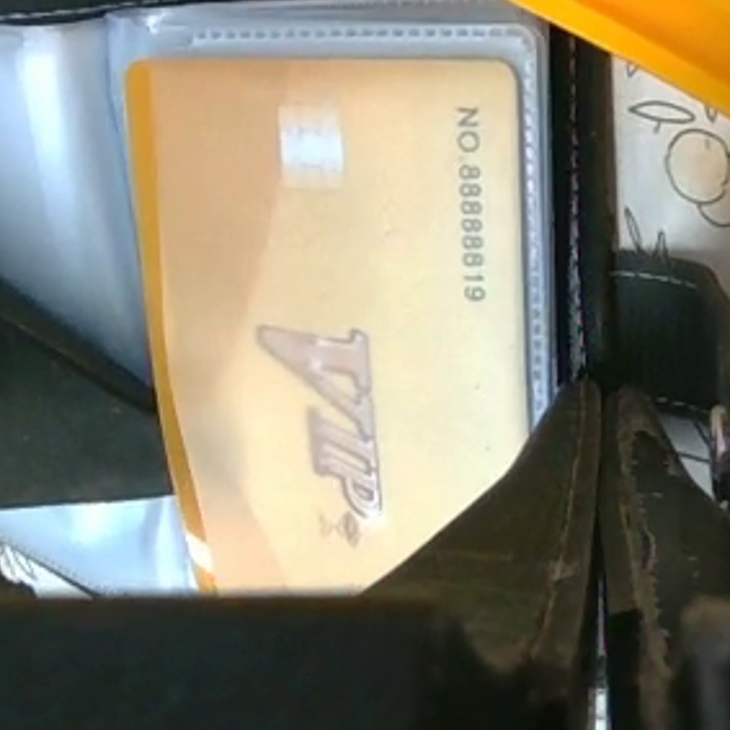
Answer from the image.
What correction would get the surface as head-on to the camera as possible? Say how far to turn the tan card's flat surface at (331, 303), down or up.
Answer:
turn it up by 20°
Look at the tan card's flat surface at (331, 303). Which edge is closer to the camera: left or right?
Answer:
right
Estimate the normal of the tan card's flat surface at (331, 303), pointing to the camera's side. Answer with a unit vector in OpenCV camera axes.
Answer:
[-0.42, 0.35, -0.84]
